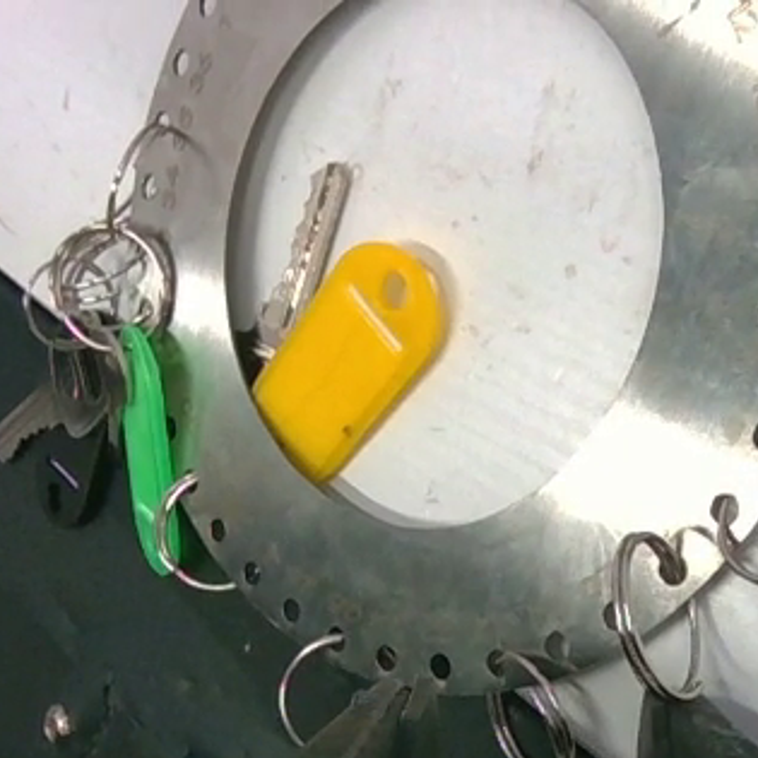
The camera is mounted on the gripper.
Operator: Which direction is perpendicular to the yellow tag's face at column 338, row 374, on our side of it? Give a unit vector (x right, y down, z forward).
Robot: x=-0.65, y=0.05, z=-0.76
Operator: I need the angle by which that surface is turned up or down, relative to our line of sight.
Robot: 4° down
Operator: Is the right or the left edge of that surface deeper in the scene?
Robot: Left
